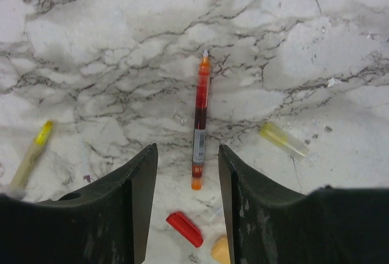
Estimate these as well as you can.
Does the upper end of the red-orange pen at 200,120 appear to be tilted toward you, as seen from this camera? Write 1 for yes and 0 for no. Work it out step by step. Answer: Ends: upper 205,50; lower 196,190
Axis, lower to upper (right, down, forward): (0.06, -0.94, -0.34)
Result: 1
